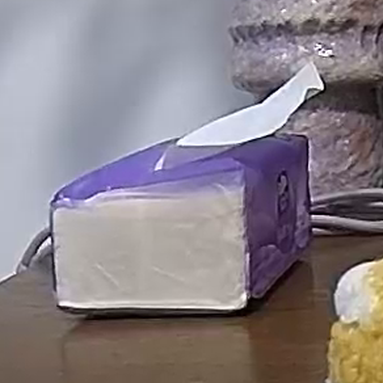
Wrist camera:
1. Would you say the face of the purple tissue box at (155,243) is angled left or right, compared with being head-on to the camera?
Left.
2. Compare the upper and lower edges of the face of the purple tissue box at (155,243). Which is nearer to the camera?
Upper.
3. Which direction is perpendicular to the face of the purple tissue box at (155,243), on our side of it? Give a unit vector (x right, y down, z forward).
x=-0.32, y=0.15, z=-0.94
